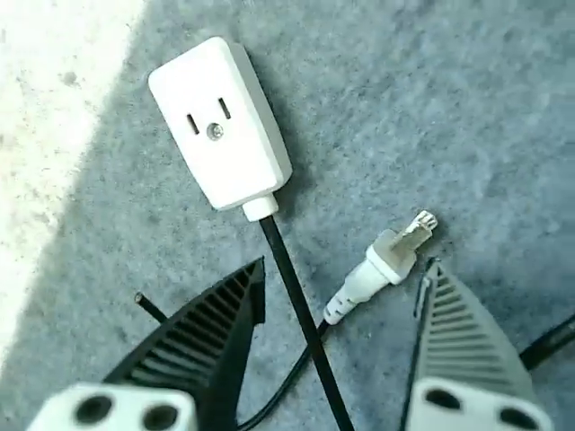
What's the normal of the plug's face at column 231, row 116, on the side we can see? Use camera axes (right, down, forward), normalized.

x=-0.21, y=0.31, z=-0.93

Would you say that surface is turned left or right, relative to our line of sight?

left

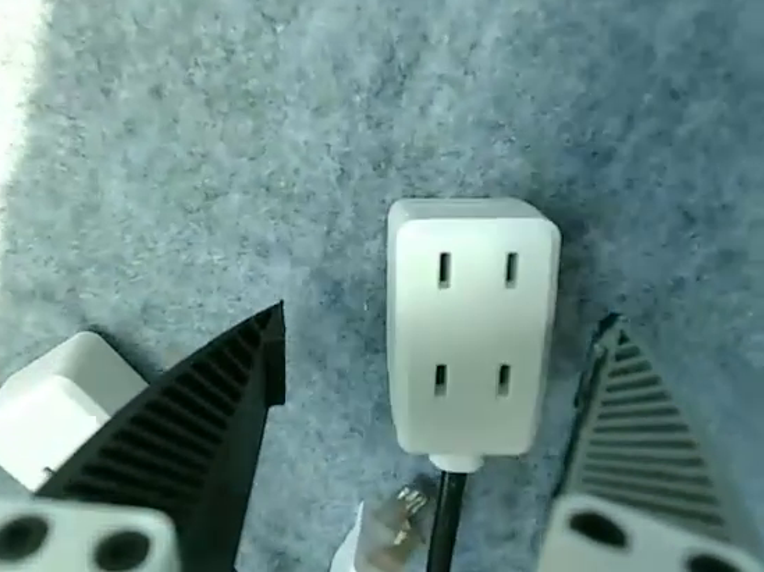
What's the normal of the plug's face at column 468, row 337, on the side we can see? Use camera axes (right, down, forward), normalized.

x=0.02, y=0.41, z=-0.91

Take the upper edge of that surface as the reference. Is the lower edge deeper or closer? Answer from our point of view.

deeper

